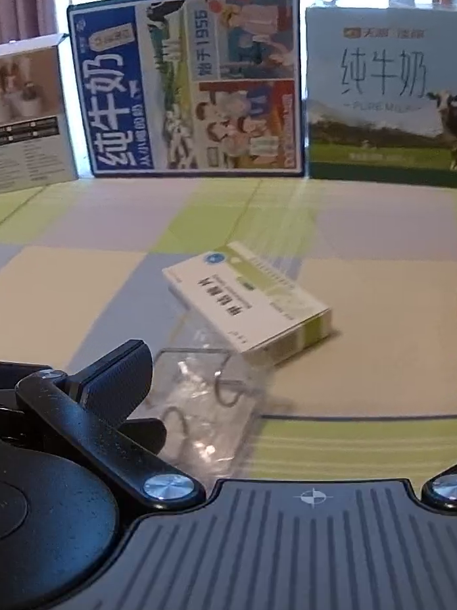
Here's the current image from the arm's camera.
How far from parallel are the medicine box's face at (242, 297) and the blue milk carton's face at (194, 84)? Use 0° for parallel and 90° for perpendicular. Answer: 90 degrees
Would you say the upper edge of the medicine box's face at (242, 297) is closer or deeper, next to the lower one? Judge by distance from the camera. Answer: deeper
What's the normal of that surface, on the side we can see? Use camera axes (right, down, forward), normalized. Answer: (-0.12, -0.79, -0.61)
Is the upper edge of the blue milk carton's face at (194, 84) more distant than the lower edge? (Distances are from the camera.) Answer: nope
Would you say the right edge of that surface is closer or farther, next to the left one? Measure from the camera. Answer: closer
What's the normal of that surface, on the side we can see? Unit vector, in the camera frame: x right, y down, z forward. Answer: (-0.19, 0.62, -0.76)
